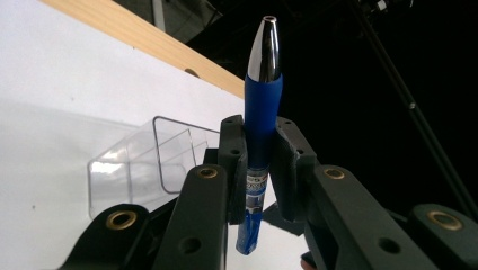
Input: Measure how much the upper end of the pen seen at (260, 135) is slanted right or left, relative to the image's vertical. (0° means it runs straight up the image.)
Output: 4° right.
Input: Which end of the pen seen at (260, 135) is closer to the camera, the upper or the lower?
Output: Upper.
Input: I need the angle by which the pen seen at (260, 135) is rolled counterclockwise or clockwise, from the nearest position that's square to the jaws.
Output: 1° clockwise.
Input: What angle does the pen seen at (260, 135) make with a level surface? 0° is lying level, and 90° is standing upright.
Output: 36°.
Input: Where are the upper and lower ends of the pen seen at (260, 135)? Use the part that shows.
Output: (268, 16) and (251, 254)
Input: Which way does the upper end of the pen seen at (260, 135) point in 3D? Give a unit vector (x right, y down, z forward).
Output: x=0.02, y=-0.86, z=-0.51
